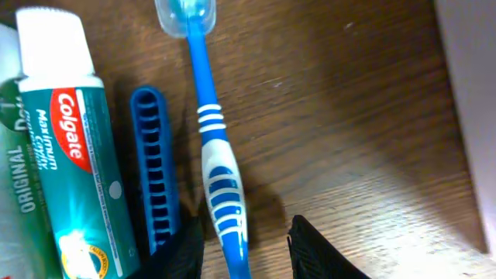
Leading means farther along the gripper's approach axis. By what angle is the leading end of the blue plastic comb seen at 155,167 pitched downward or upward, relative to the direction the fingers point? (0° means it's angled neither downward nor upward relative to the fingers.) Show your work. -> Ends: upper 144,87; lower 167,250
Axis, lower to upper (right, down, forward): x=-0.10, y=-0.99, z=-0.10
Fingers: x=0.01, y=-0.44, z=0.90
Result: Up by 70°.
